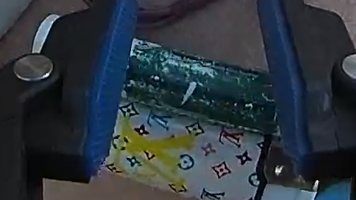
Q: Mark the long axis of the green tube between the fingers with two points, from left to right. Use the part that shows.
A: (125, 65) and (283, 111)
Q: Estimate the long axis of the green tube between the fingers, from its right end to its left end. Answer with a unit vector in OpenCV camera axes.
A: [-0.95, -0.31, 0.02]
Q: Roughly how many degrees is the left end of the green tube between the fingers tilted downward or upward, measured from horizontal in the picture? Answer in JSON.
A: {"direction": "up", "degrees": 16}
